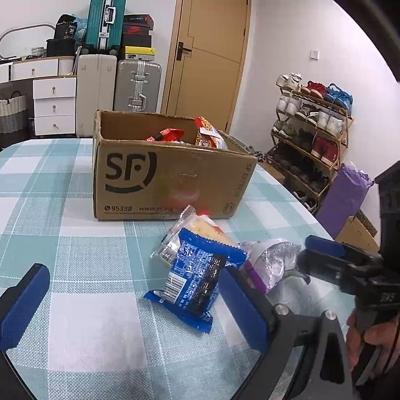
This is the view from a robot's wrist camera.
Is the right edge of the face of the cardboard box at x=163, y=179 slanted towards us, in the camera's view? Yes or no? no
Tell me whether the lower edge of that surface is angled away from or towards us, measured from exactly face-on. away
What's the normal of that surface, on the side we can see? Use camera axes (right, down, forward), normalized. x=0.38, y=0.58, z=-0.72
